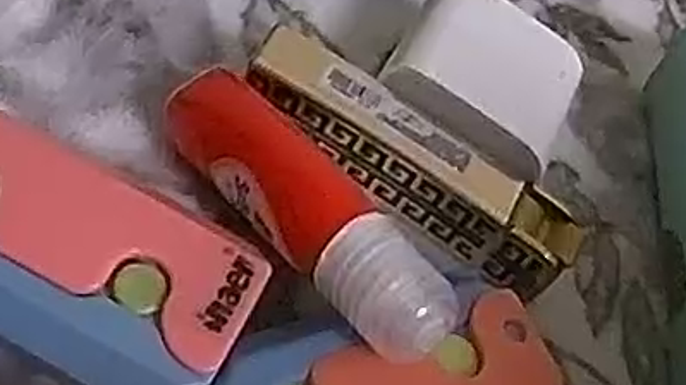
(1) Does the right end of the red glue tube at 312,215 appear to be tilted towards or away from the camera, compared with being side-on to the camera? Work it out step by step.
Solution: Ends: right 441,346; left 176,90
Axis, left to right (right, down, forward): x=0.65, y=0.59, z=-0.47
Result: towards the camera
